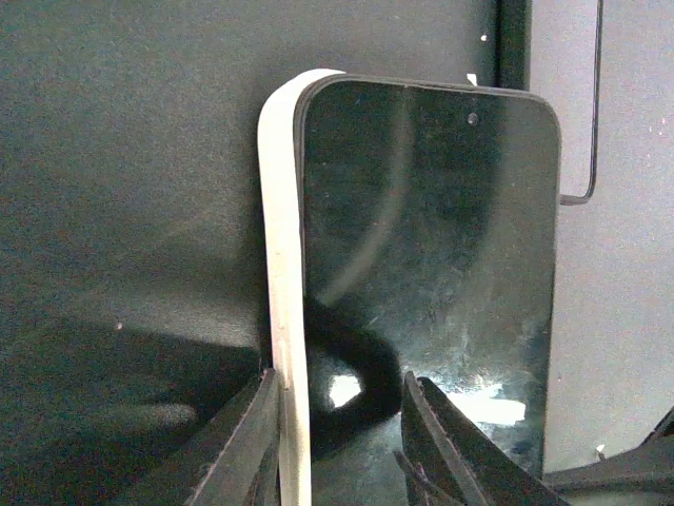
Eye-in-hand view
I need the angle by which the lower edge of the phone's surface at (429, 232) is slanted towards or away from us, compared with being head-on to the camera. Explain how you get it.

Normal (right, down, forward): (0.44, 0.09, -0.89)
Result: 4 degrees away from us.

